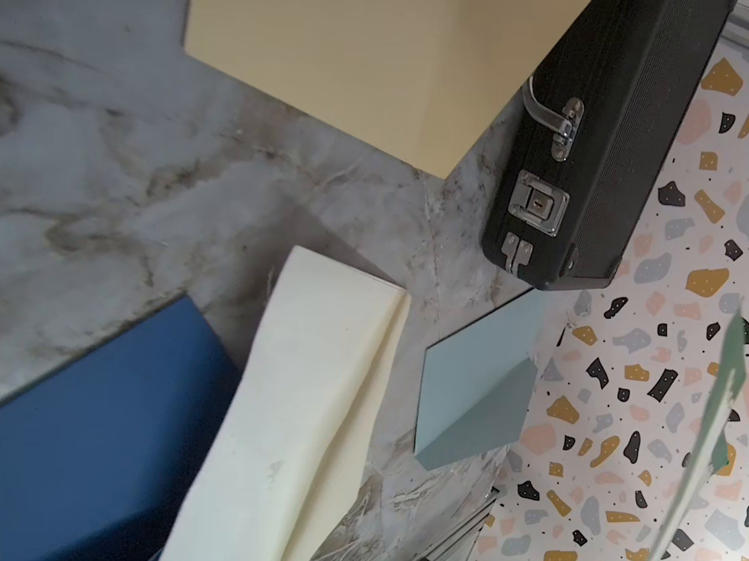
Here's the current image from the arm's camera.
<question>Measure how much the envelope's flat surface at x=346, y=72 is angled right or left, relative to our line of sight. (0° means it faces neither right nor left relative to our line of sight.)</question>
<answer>43° right.</answer>
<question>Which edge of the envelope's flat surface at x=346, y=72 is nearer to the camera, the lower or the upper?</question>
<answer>Upper.</answer>
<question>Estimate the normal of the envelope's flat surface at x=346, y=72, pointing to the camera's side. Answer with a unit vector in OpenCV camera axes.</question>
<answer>[0.70, 0.39, -0.60]</answer>
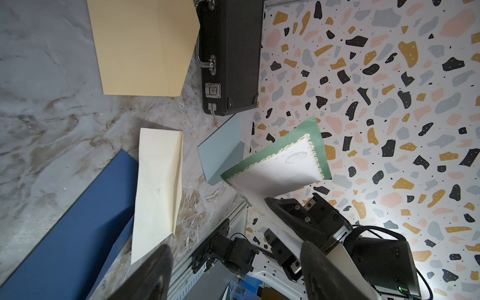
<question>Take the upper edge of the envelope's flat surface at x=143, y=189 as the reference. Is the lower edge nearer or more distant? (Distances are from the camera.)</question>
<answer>More distant.</answer>
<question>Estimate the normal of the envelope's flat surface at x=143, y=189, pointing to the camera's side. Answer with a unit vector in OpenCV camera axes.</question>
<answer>[0.95, 0.18, -0.26]</answer>
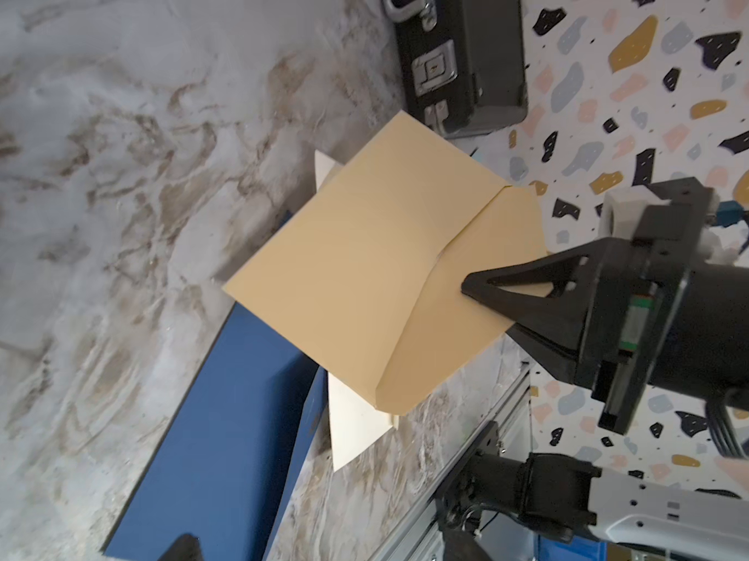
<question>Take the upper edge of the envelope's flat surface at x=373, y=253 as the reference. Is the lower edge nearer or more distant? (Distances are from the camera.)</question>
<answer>Nearer.</answer>
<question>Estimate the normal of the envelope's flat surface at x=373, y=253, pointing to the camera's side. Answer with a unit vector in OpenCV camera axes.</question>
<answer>[0.31, -0.43, -0.85]</answer>
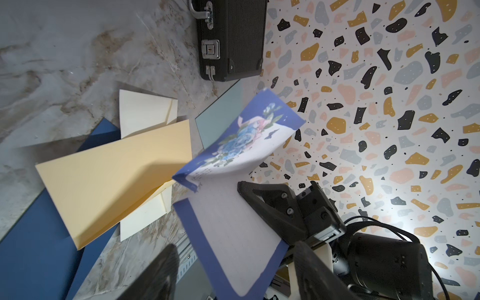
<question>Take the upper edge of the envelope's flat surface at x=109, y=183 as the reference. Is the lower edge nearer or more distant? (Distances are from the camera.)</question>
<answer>More distant.</answer>
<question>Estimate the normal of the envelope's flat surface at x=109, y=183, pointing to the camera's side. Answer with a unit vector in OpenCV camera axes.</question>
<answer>[0.90, 0.17, -0.40]</answer>
